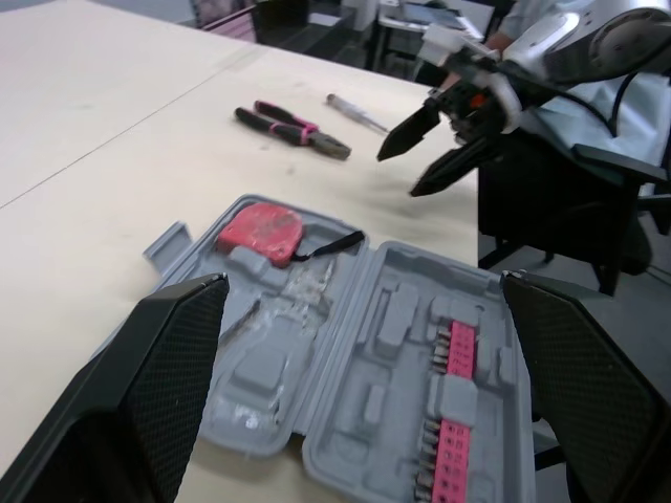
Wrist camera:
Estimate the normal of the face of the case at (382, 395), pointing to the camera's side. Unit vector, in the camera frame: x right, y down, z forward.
x=0.11, y=-0.74, z=-0.67
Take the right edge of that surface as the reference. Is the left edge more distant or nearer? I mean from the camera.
Nearer
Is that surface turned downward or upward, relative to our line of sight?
Upward
